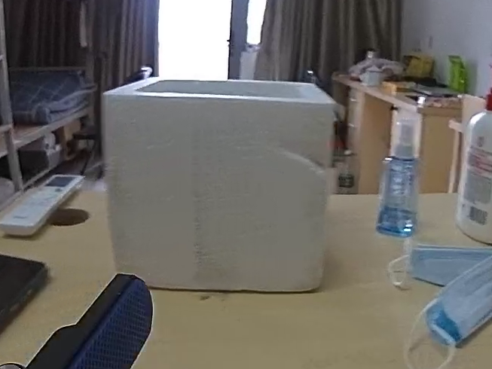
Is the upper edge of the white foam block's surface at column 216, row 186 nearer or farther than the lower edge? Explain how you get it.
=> Normal (right, down, forward): [-0.02, 0.31, -0.95]
Result: nearer
